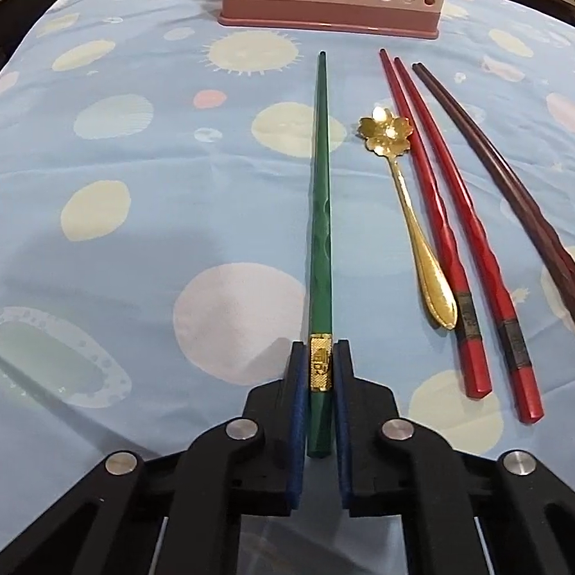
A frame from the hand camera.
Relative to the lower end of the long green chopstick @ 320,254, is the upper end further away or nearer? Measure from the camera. Further away
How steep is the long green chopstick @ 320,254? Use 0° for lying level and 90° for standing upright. 1 degree
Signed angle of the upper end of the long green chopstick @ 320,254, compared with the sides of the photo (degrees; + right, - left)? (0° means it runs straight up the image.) 0
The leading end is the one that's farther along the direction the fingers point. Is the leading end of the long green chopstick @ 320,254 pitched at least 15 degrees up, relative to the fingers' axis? Yep
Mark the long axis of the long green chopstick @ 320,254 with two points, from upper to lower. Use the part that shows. 321,51 and 319,457
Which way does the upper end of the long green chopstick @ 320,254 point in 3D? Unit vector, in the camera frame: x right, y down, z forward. (0.05, -0.85, 0.52)
